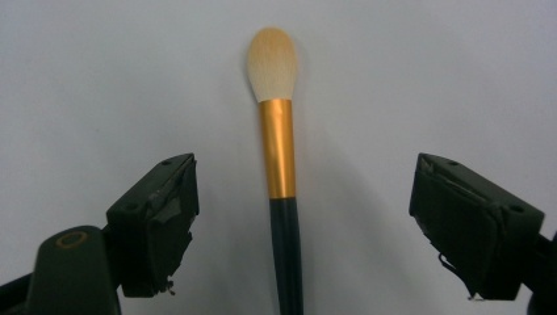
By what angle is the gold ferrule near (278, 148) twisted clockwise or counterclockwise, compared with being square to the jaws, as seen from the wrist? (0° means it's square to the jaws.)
CCW by 6°
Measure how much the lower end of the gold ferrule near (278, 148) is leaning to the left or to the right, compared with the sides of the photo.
right by 5°
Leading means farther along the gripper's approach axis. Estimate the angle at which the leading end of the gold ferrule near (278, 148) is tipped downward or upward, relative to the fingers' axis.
up by 67°
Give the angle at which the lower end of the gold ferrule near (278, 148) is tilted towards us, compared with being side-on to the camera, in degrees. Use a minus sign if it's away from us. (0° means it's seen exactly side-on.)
7
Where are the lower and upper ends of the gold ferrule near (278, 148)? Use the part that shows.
(283, 198) and (274, 99)
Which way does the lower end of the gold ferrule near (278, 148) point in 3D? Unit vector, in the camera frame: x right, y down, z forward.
(0.09, 0.99, -0.09)
